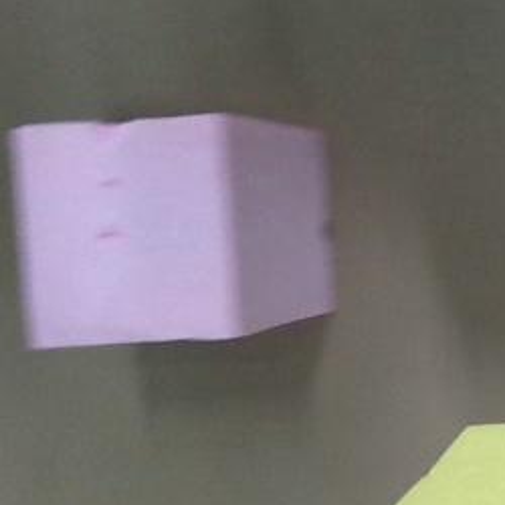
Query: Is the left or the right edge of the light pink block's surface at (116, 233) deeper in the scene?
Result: Left
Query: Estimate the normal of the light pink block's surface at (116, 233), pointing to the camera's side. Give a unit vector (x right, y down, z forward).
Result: (-0.45, 0.03, -0.89)
